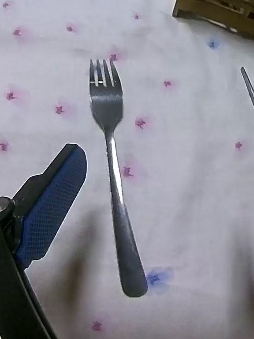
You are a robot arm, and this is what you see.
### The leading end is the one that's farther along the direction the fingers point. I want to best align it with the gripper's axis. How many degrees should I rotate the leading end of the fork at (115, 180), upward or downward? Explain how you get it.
Ends: upper (103, 59); lower (136, 297)
Axis, lower to upper (right, down, forward): x=-0.12, y=-0.95, z=0.30
Fingers: x=0.15, y=-0.58, z=0.80
Result: Turn it 38° downward.

